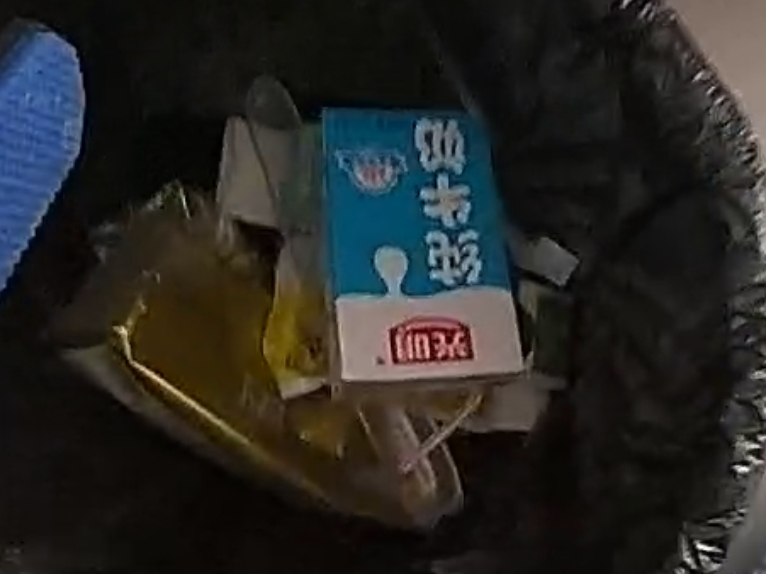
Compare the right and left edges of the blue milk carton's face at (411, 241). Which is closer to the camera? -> Left
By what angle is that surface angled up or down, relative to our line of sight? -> Up by 20 deg
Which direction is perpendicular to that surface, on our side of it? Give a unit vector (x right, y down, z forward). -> x=0.13, y=-0.29, z=-0.95
